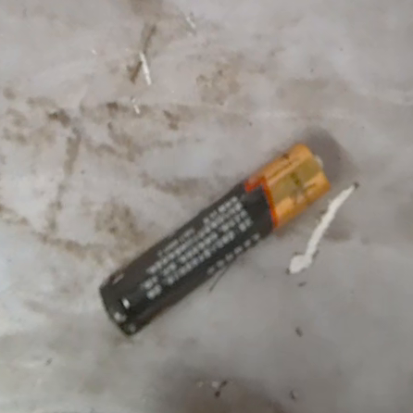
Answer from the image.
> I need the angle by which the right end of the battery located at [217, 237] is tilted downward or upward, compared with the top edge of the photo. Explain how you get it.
Ends: right [321, 163]; left [108, 314]
Result: up by 35 deg
